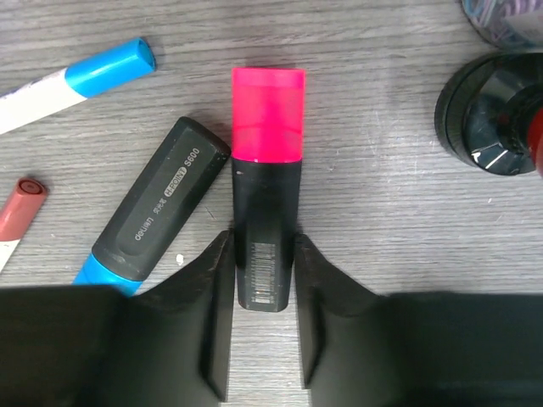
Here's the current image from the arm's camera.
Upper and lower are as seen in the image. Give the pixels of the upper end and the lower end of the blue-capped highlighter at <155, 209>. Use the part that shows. <210, 132> and <95, 295>
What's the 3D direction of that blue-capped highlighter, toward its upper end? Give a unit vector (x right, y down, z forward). x=0.62, y=-0.75, z=-0.25
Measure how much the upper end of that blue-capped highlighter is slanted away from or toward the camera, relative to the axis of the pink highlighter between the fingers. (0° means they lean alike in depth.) toward by 3°
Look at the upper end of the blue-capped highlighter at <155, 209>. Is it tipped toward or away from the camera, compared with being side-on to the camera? toward
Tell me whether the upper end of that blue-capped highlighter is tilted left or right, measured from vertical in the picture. right
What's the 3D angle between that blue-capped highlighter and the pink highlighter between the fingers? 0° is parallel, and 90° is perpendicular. 36°
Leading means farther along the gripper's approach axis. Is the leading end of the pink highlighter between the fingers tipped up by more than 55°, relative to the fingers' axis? yes
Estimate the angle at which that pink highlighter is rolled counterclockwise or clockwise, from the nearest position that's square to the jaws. clockwise by 2°
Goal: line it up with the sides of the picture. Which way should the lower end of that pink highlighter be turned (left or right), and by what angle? turn it right by 2°
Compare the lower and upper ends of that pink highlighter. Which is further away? lower
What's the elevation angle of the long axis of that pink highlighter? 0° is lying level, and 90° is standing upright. 1°
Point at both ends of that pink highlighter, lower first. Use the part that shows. <261, 311> and <270, 68>
